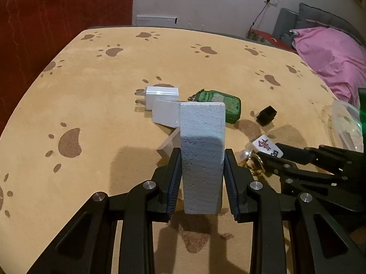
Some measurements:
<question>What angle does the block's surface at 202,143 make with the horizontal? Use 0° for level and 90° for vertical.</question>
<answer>47°.</answer>
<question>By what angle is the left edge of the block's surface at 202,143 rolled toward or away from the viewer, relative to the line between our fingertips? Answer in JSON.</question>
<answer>{"direction": "away", "degrees": 4}</answer>
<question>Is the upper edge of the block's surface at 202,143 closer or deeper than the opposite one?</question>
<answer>Closer.</answer>
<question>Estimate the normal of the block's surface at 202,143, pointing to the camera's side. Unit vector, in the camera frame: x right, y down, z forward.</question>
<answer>x=-0.17, y=0.15, z=-0.97</answer>
